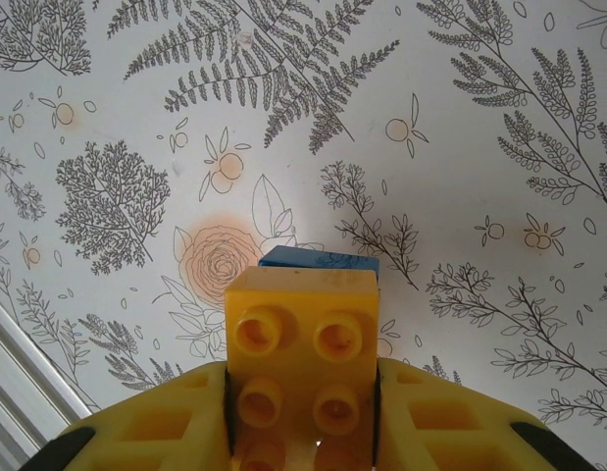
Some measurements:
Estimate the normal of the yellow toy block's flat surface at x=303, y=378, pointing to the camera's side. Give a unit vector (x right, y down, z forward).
x=-0.09, y=0.12, z=-0.99
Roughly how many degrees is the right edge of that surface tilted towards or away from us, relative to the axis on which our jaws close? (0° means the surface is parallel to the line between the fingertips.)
6° towards us
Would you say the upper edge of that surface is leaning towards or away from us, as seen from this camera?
towards us
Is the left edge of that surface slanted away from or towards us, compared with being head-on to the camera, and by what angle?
6° away from us
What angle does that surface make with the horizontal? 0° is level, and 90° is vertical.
7°
